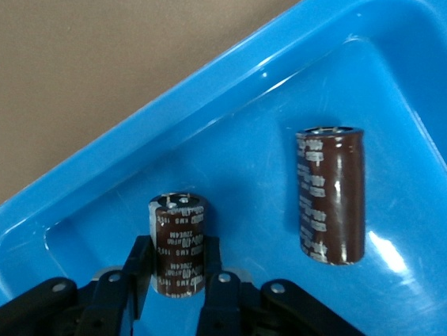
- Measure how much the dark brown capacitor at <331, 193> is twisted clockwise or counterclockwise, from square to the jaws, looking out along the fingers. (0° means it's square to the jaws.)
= Counterclockwise by 5 degrees.
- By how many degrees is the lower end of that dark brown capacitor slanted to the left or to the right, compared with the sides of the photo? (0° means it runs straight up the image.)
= To the right by 2 degrees.
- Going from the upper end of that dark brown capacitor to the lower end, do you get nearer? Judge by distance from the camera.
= No.
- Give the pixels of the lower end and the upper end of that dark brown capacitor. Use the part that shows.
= <333, 264> and <329, 126>
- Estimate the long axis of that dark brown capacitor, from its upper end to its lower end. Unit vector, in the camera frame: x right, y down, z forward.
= x=0.09, y=0.96, z=0.26
